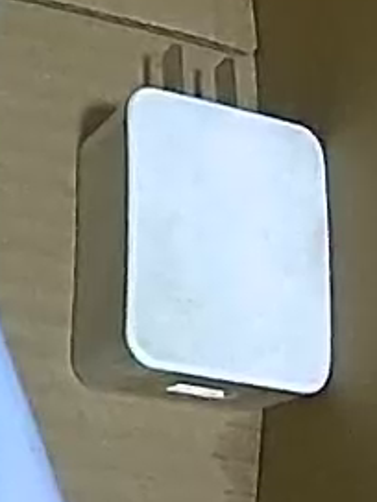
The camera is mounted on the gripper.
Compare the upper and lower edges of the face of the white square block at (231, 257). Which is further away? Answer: upper
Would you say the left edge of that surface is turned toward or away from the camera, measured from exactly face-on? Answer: toward
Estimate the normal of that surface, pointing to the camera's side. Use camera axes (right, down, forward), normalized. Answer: [0.49, -0.29, -0.82]
